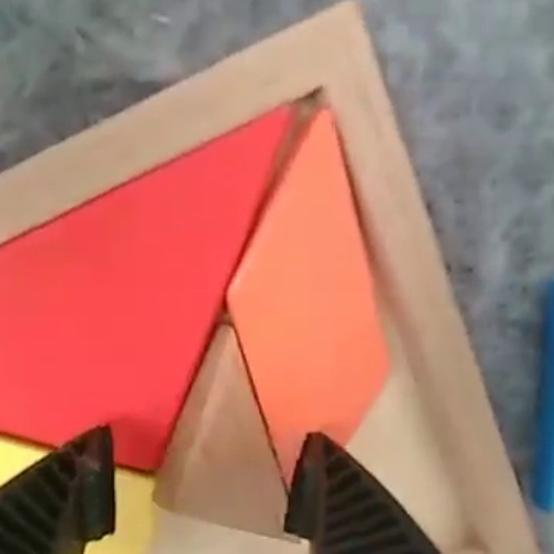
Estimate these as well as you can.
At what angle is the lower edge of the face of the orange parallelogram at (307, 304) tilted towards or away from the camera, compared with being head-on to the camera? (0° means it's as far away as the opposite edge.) away from the camera by 12°
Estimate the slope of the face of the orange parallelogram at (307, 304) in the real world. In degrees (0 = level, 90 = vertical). 3°
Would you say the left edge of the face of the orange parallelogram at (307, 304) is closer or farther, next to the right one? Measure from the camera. closer
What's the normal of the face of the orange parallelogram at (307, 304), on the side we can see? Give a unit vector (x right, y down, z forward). x=0.30, y=0.16, z=-0.94
